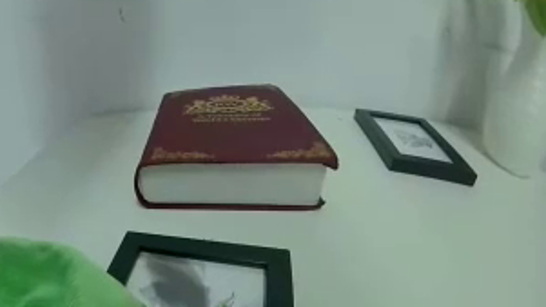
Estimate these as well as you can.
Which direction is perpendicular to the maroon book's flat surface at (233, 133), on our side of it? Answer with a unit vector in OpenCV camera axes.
[0.09, -0.89, -0.44]
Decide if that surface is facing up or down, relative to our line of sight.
up
